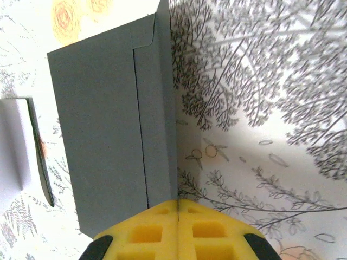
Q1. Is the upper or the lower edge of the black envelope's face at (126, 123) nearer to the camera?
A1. Upper

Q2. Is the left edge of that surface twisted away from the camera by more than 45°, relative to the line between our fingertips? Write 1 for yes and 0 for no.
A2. 0

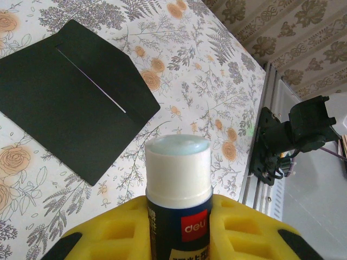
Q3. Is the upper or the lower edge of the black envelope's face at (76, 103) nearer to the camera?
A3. Lower

